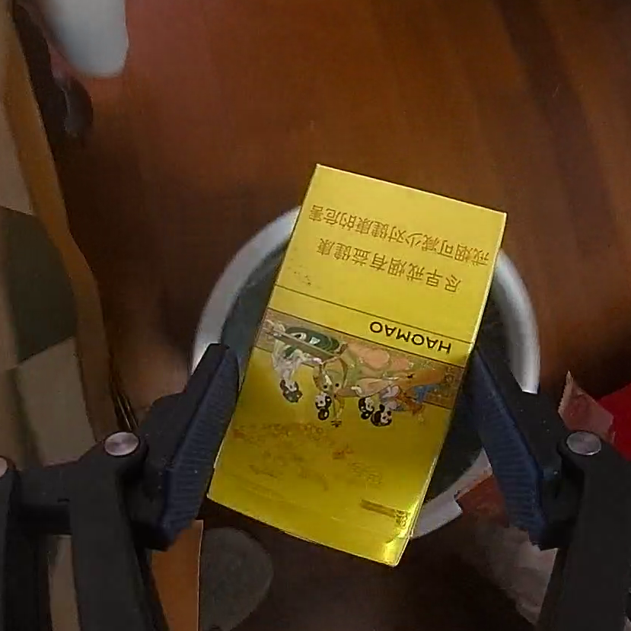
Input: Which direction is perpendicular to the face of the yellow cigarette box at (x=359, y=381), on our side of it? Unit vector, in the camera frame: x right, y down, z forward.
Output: (-0.18, -0.10, -0.98)
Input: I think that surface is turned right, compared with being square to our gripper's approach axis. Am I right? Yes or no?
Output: No.
